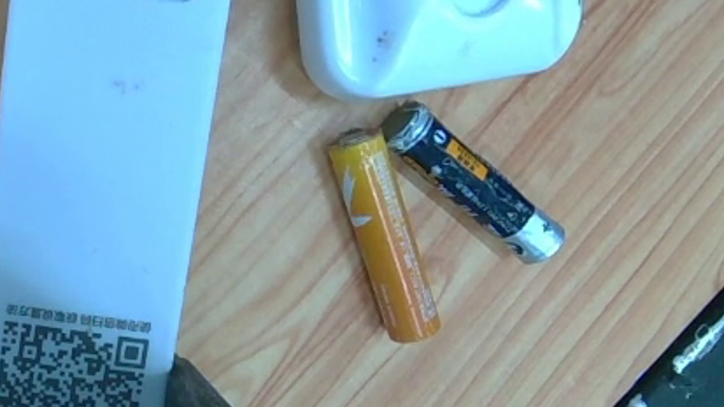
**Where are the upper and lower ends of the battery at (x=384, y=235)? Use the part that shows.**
(x=351, y=130) and (x=417, y=340)

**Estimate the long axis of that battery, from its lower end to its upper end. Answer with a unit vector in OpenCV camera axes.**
(-0.29, -0.93, -0.24)

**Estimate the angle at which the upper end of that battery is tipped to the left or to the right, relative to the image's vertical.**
17° left

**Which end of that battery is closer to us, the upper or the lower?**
Upper

